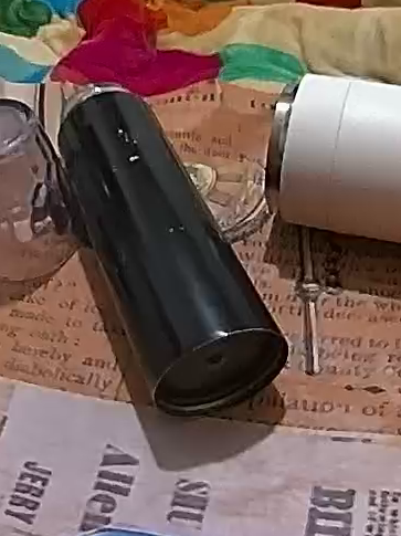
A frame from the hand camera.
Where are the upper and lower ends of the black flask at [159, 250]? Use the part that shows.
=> [88, 91] and [233, 407]
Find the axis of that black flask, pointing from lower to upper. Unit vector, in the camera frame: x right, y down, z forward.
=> [-0.36, -0.71, 0.61]
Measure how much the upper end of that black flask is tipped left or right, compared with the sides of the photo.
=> left by 25 deg
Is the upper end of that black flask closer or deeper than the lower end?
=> deeper
